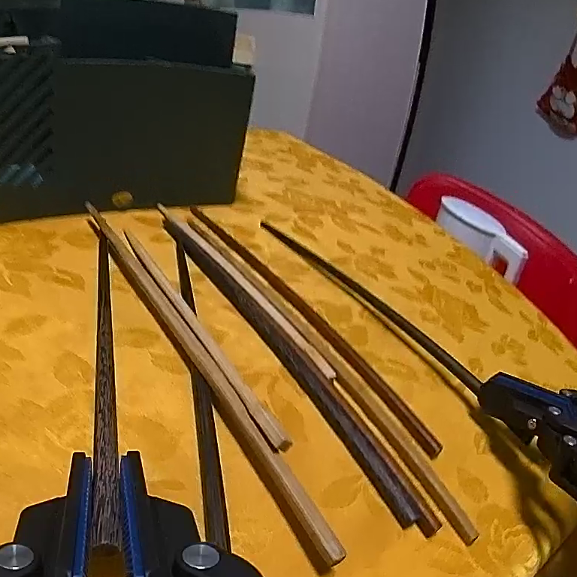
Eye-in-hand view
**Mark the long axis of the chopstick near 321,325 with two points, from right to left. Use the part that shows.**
438,454 and 191,208

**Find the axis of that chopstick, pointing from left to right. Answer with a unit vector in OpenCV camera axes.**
[0.60, 0.54, -0.60]

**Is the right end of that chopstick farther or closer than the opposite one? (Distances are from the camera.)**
Closer

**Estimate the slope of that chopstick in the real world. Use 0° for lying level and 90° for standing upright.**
0°

